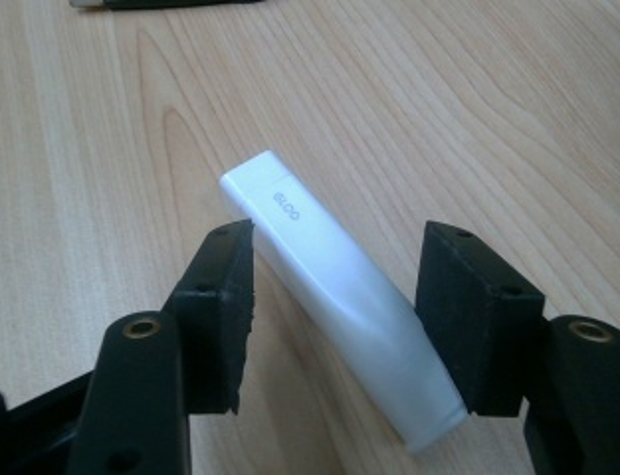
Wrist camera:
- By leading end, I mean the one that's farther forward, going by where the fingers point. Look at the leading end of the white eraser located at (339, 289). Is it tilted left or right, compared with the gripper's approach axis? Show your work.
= Ends: upper (244, 160); lower (445, 433)
Axis, lower to upper (right, down, forward): [-0.56, -0.75, 0.36]
Fingers: [-0.04, -0.31, 0.95]
Result: Left.
